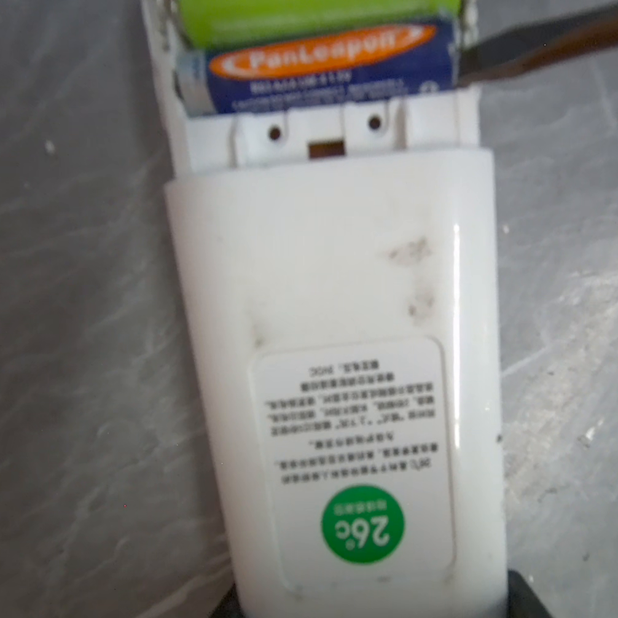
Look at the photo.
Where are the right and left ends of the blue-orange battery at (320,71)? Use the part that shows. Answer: (457,48) and (181,94)
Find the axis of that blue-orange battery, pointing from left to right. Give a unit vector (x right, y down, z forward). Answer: x=0.97, y=-0.15, z=-0.17
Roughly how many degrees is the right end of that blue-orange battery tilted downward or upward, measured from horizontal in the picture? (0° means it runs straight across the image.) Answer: 9 degrees up
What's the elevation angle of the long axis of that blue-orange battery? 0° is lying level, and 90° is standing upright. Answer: 2 degrees
